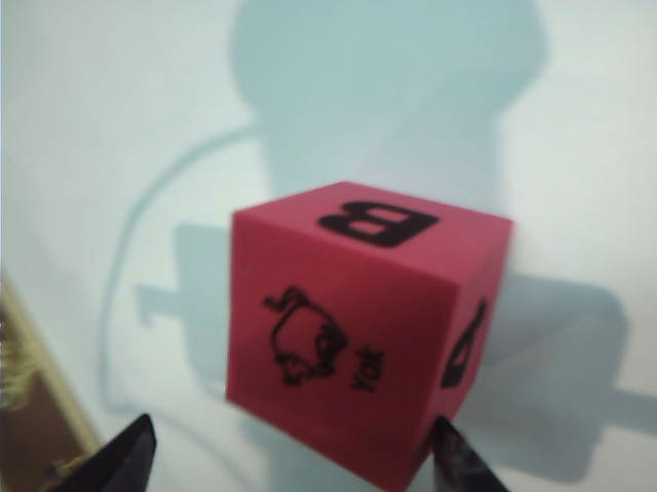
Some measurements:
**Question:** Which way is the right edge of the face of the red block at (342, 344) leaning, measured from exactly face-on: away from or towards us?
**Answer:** Towards.

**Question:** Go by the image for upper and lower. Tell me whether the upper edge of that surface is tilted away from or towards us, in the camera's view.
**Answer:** Towards.

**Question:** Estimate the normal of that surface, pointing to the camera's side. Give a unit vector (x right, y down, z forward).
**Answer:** (-0.47, 0.26, -0.84)

